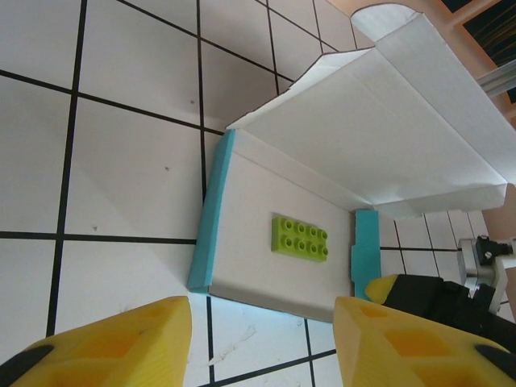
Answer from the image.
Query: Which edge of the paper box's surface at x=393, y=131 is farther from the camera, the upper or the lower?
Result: Lower.
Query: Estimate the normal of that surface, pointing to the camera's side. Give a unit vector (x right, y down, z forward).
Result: x=-0.22, y=0.92, z=-0.32
